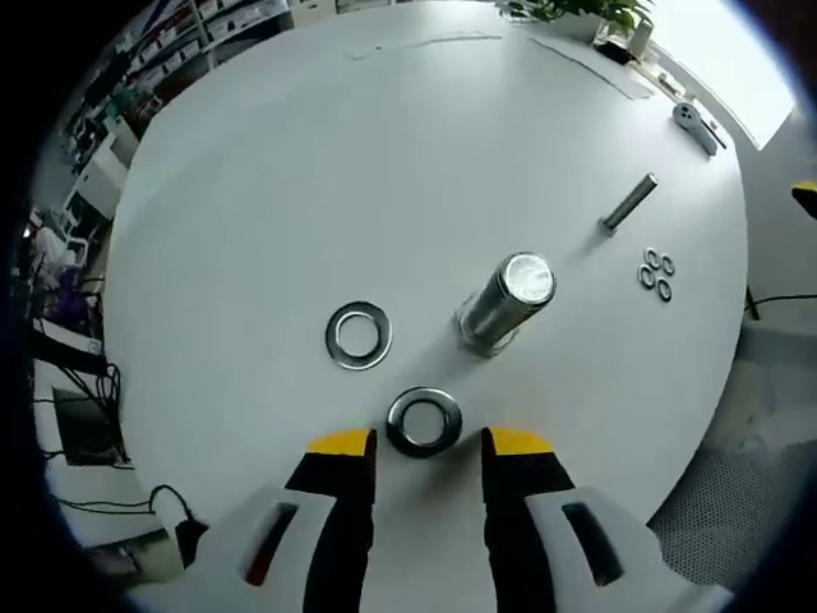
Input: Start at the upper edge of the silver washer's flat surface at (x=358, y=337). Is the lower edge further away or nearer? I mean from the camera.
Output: Nearer.
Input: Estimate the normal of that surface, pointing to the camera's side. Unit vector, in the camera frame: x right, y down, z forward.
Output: (-0.05, -0.29, -0.96)
